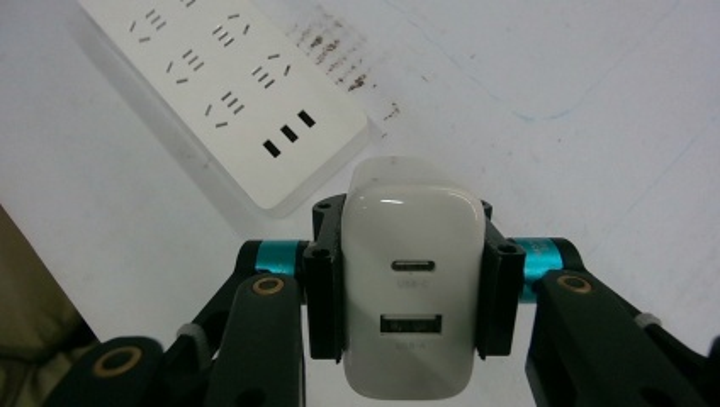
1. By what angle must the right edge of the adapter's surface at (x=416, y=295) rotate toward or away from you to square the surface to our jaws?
turn it 1 deg away from me
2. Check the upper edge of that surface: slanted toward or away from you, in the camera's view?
toward me
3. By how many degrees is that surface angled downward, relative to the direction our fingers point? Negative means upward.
-4
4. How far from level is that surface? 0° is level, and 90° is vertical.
26 deg
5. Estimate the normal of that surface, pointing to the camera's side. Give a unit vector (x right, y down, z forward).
[-0.01, 0.24, -0.97]
